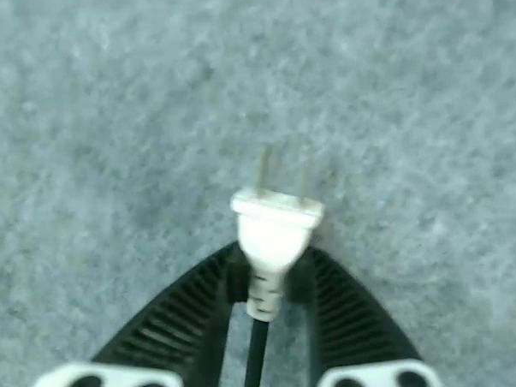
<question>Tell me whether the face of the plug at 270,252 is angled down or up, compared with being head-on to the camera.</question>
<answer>down</answer>
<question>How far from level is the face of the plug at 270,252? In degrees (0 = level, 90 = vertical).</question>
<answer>2 deg</answer>
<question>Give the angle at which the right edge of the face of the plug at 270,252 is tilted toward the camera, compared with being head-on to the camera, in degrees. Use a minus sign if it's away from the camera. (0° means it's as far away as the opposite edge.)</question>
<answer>18</answer>
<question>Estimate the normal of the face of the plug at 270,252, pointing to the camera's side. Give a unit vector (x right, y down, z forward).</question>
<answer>x=-0.31, y=0.33, z=-0.89</answer>
